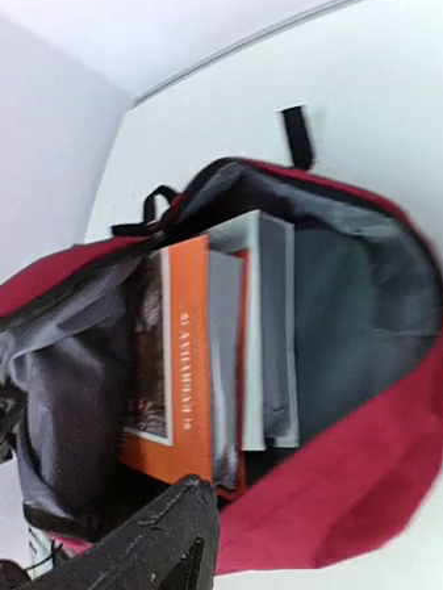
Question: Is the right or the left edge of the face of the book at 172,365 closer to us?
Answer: Right

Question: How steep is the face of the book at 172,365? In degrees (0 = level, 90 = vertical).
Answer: 10°

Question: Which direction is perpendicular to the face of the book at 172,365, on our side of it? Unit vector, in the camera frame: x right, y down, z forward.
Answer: x=-0.69, y=-0.10, z=-0.71

